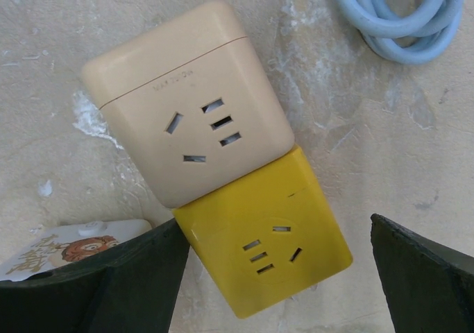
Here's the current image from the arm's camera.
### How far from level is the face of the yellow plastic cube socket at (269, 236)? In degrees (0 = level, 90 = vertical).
2 deg

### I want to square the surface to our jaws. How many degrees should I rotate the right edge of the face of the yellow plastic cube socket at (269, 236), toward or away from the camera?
turn it toward the camera by 6 deg

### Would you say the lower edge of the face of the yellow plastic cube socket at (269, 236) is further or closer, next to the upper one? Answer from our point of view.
further

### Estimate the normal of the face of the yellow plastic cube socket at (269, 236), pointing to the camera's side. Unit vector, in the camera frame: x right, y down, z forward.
x=-0.04, y=0.25, z=-0.97

